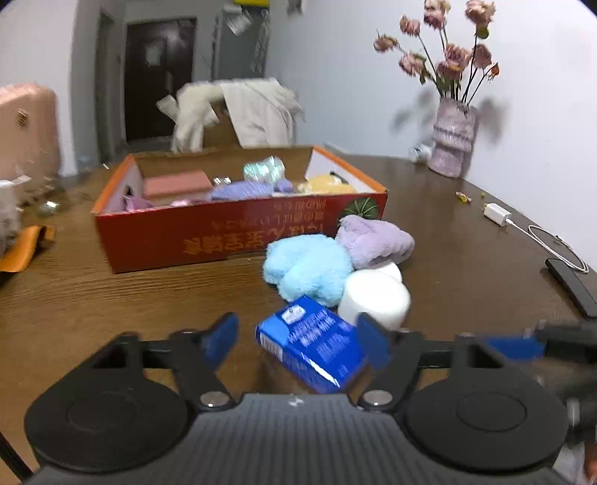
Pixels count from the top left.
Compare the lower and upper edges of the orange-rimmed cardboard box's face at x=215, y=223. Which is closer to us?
upper
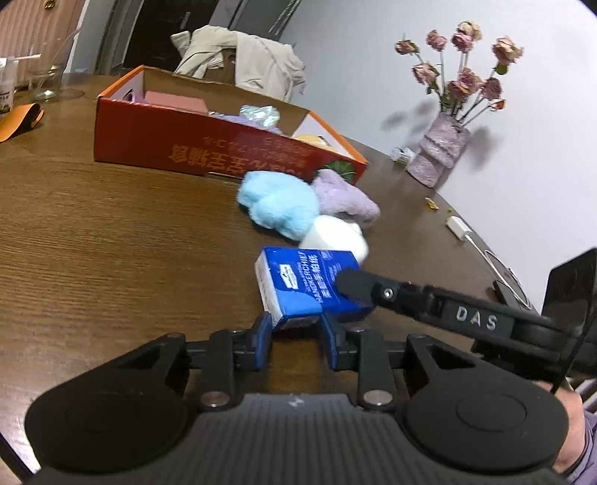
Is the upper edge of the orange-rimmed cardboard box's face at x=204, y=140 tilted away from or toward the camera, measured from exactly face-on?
toward
